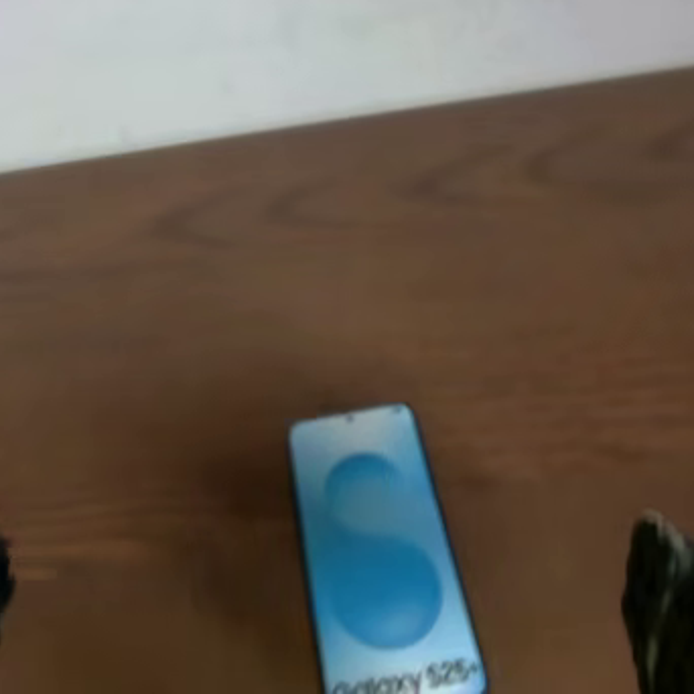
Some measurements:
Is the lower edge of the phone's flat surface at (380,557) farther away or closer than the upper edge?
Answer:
Closer
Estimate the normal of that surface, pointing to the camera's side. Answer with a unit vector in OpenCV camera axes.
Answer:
x=-0.03, y=-0.57, z=-0.82
